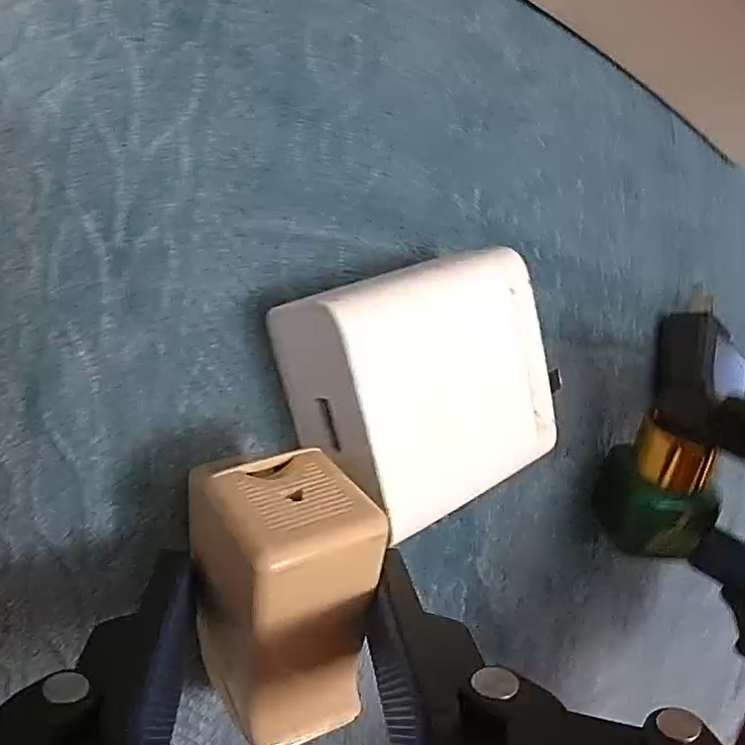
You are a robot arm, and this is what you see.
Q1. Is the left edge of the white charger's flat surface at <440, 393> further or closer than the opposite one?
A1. Closer.

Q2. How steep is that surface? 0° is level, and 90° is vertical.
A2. 1°.

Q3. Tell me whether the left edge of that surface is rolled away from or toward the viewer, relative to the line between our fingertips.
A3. Toward.

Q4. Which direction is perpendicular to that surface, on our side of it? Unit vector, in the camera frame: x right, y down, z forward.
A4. [0.59, 0.02, -0.81]

